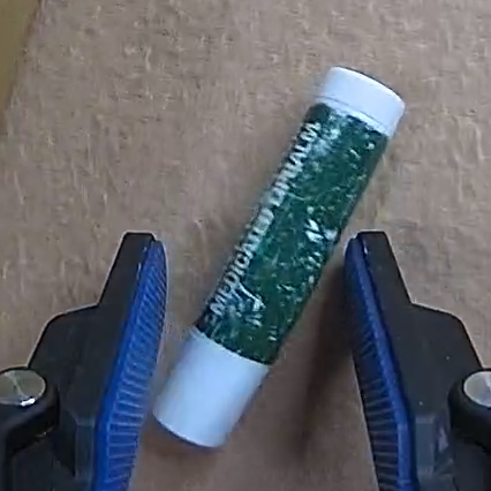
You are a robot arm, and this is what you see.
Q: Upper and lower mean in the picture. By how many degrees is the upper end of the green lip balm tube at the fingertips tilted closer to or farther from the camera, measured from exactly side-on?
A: Closer by 3°
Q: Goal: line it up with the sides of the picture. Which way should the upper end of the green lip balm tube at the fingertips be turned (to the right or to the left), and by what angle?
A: Turn it left by 27°
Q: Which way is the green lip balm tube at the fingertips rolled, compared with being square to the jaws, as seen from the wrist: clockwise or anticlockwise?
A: Clockwise
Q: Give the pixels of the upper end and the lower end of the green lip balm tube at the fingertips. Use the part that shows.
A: [368, 77] and [182, 439]
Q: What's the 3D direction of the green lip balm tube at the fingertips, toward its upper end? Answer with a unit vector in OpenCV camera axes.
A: (0.45, -0.89, -0.05)
